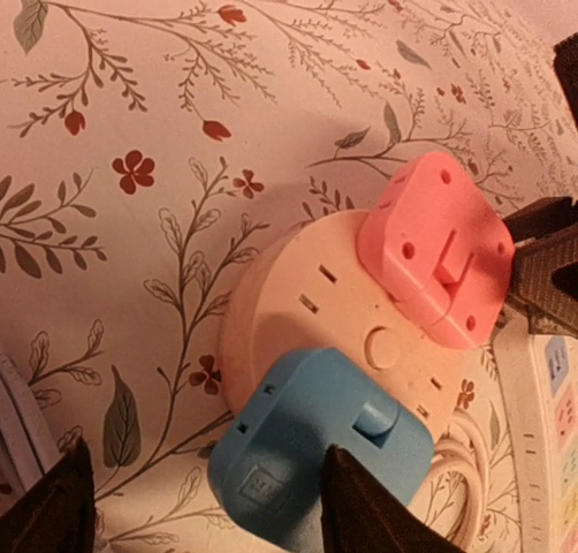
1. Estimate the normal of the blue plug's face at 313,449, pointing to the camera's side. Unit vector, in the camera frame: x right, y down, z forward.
[0.44, -0.17, -0.88]
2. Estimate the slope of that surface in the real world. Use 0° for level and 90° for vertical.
2 degrees
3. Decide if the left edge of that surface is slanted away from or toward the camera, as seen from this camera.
toward
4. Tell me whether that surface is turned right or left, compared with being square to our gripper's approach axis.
right
